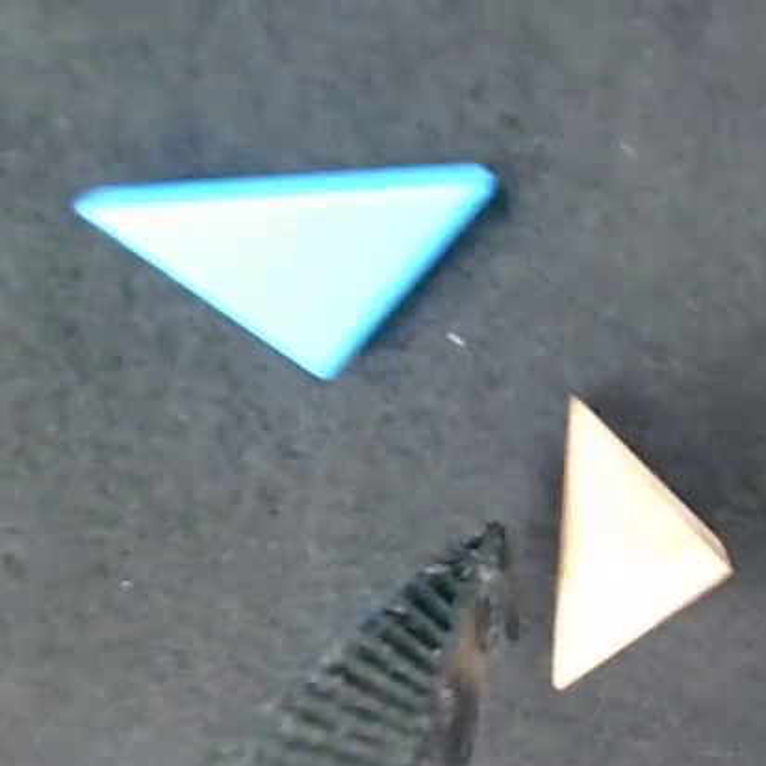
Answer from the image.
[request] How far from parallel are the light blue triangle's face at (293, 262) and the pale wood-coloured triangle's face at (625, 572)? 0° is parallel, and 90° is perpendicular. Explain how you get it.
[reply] Normal (right, down, forward): [-0.21, 0.34, -0.92]
Other normal: [-0.27, 0.29, -0.92]
Result: 4 degrees
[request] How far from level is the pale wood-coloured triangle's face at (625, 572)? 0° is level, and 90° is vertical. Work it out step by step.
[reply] Normal (right, down, forward): [-0.27, 0.29, -0.92]
Up: [-0.18, 0.34, -0.92]
Result: 5 degrees
